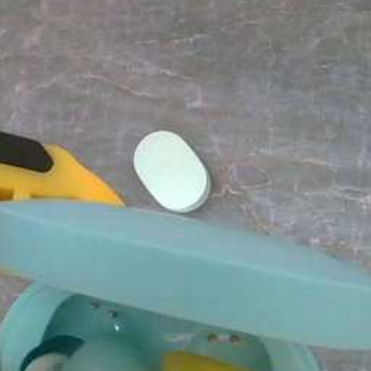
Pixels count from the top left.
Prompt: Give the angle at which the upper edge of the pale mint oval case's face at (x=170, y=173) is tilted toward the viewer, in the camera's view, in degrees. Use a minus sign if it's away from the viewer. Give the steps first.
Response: Normal (right, down, forward): (-0.22, -0.17, -0.96)
Result: -11

